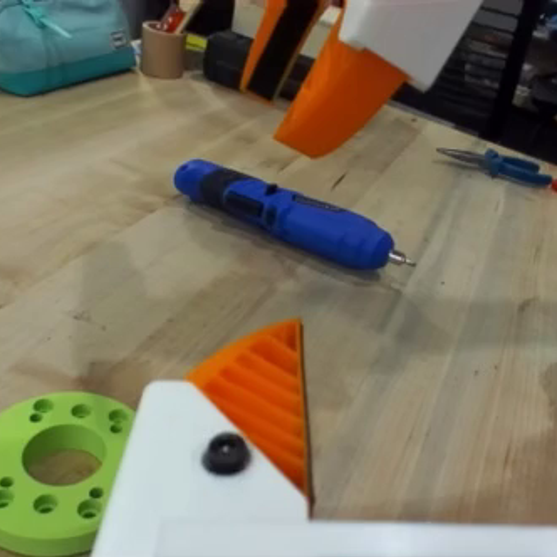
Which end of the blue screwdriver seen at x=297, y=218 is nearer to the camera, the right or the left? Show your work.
Ends: right x=414, y=265; left x=176, y=171
Axis, left to right (right, down, forward): [0.89, 0.37, -0.28]
Result: the right end
